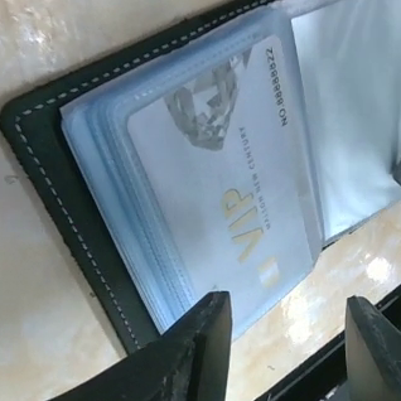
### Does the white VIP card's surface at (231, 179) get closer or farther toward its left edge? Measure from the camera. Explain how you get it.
Normal (right, down, forward): (0.59, 0.30, -0.75)
Result: closer

